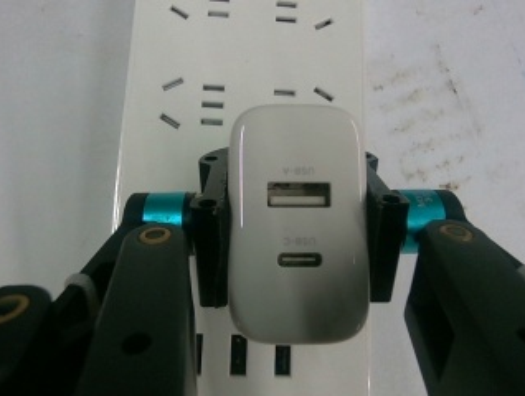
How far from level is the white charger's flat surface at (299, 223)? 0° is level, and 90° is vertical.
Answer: 4°
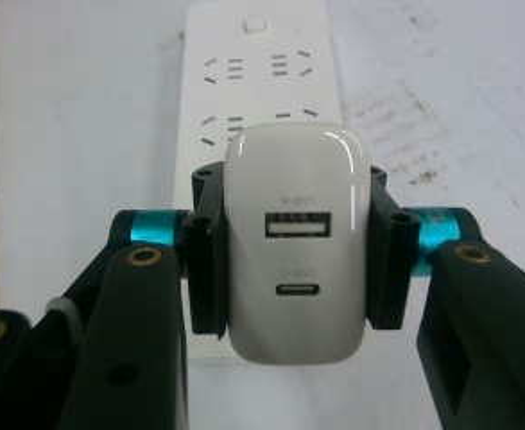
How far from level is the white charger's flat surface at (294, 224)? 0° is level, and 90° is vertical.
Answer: 25°
